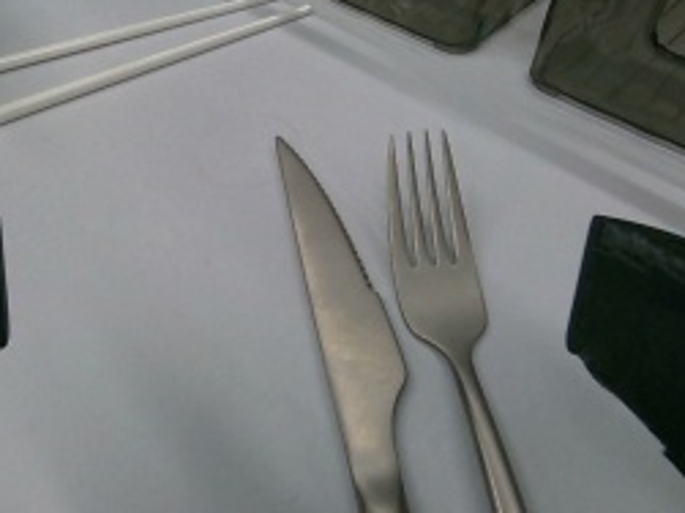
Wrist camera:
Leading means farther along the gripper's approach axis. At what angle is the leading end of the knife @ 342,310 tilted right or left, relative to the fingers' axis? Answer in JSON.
{"direction": "left", "degrees": 8}
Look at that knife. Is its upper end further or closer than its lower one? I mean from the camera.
Further
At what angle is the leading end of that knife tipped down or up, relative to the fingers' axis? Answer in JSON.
{"direction": "up", "degrees": 29}
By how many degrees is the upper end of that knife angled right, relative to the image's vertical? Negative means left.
-16
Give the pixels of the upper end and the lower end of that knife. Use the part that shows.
291,136 and 400,512
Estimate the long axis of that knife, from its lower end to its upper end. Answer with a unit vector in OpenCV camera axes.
[-0.24, -0.80, 0.55]
